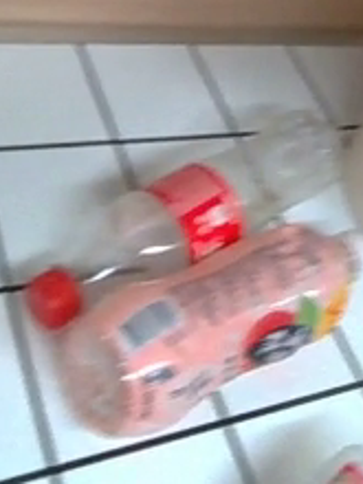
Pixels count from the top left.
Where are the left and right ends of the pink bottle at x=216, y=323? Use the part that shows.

x=67, y=398 and x=355, y=252

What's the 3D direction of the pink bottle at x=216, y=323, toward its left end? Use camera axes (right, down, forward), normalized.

[-0.78, 0.30, -0.56]

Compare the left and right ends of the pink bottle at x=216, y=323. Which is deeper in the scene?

the right end

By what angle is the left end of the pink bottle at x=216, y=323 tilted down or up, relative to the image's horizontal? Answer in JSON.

{"direction": "down", "degrees": 27}

